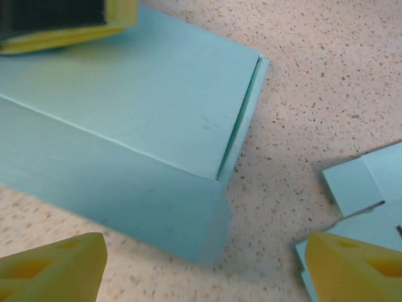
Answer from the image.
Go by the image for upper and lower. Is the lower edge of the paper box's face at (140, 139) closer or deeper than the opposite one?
Closer
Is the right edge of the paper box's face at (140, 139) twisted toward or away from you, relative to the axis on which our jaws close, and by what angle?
Away from me by 10 degrees
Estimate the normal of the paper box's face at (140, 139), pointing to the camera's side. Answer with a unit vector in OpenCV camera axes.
(0.16, -0.35, -0.92)
